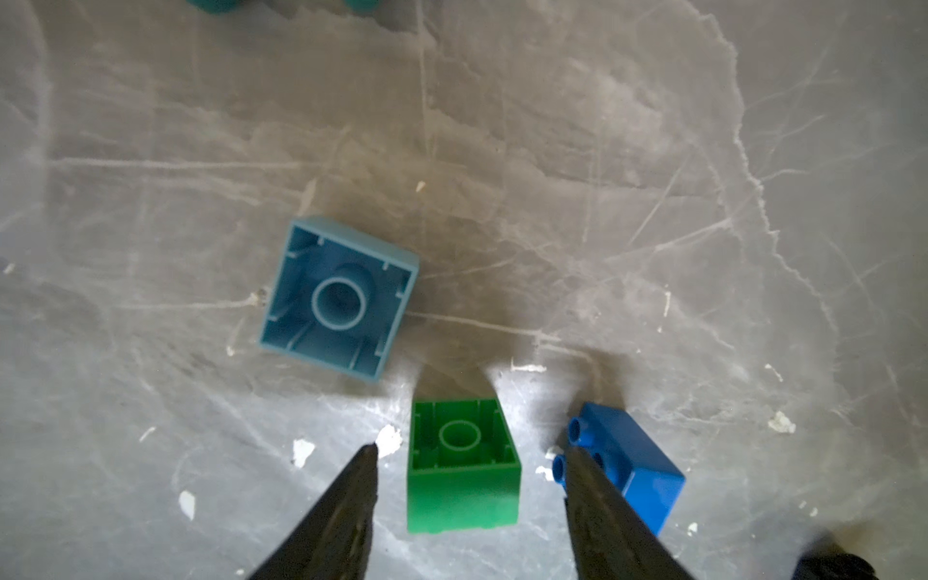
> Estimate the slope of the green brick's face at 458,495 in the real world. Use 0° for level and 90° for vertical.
2 degrees
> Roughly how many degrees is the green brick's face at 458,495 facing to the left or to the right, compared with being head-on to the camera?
8 degrees to the right
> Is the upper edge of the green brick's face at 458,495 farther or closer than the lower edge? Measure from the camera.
Closer
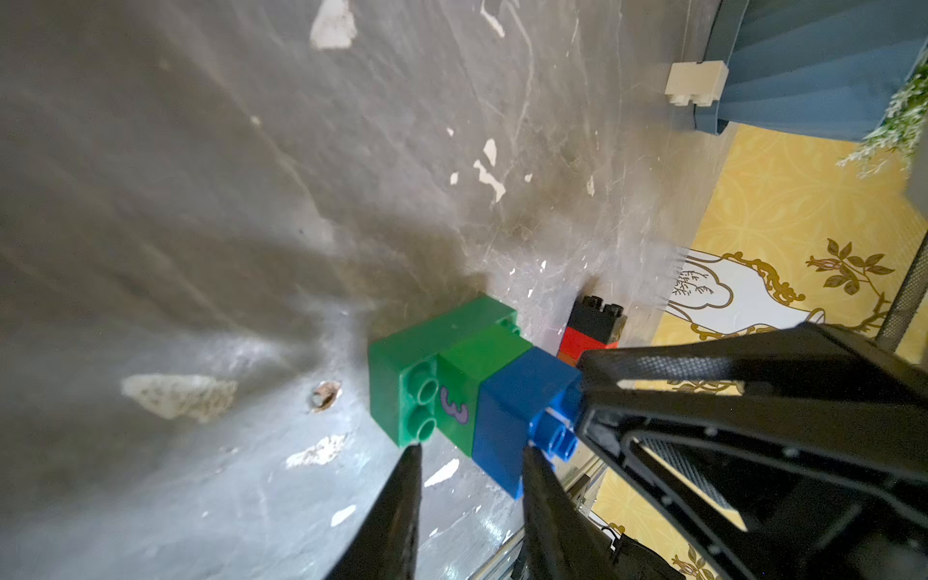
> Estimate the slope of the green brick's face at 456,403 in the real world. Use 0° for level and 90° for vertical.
86 degrees
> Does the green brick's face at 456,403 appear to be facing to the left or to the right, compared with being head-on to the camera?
To the left
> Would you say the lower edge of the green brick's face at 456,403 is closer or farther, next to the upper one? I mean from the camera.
Farther
